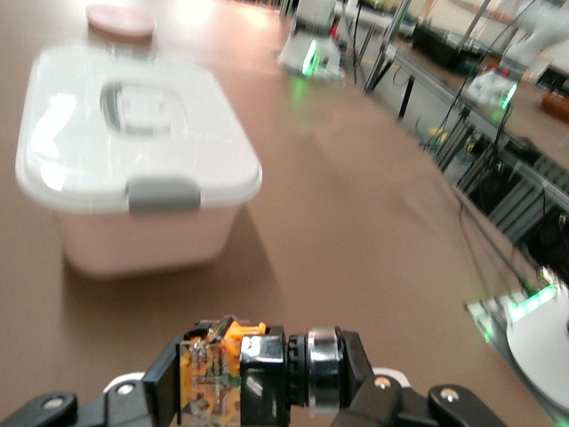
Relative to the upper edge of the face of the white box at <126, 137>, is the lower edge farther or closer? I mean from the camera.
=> Closer.
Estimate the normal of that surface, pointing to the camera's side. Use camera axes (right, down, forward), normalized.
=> (0.28, -0.71, -0.65)
